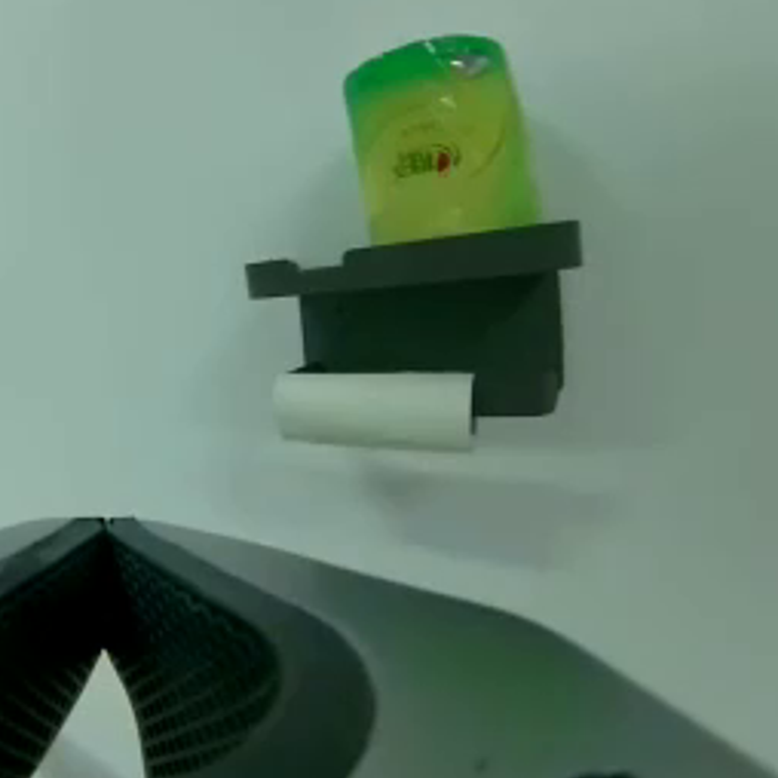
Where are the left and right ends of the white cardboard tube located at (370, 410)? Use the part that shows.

(273, 407) and (473, 410)

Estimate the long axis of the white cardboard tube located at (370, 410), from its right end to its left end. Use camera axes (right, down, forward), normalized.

(-0.95, 0.02, 0.31)

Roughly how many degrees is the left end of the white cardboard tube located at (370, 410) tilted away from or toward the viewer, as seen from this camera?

away by 21°

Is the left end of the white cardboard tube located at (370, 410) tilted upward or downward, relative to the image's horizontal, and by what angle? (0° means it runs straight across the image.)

up by 1°

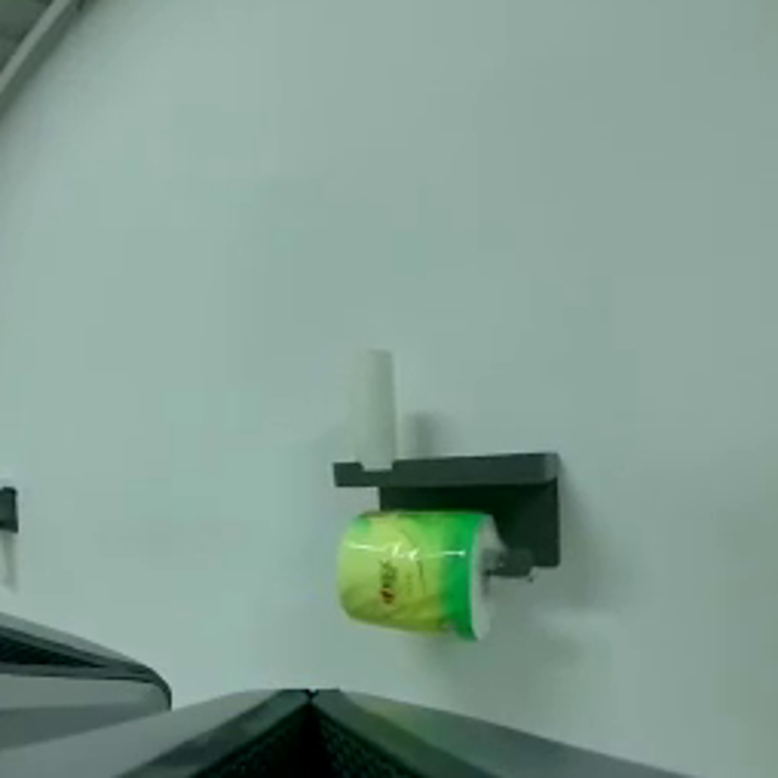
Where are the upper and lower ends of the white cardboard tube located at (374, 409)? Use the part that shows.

(372, 350) and (377, 467)

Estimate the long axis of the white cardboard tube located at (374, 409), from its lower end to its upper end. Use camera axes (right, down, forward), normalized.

(-0.05, -0.99, 0.15)

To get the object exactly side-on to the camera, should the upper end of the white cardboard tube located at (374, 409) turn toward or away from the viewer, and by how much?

turn it toward the viewer by 6°

